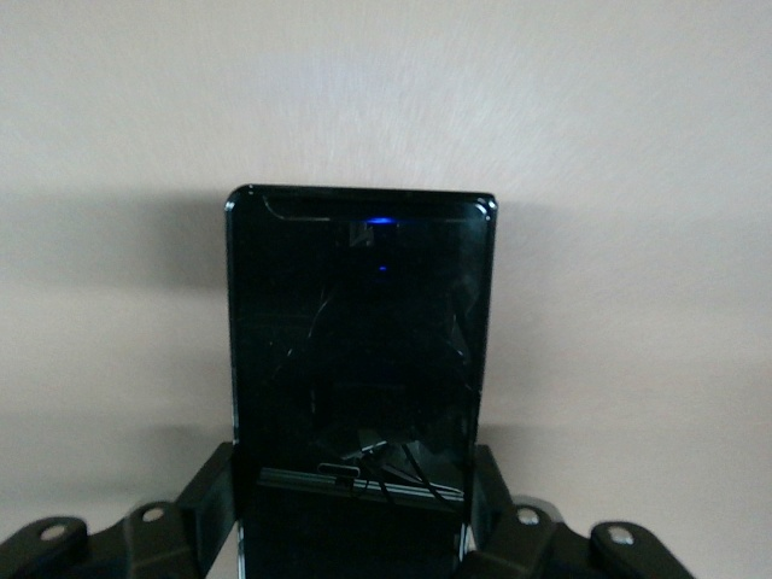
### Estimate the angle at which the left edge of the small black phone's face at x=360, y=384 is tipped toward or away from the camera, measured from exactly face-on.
away from the camera by 6°

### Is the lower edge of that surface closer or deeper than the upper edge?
deeper

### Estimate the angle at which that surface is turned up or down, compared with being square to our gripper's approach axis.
down by 4°

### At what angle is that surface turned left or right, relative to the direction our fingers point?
left by 3°

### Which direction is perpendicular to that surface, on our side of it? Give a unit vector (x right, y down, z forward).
x=-0.04, y=0.18, z=-0.98

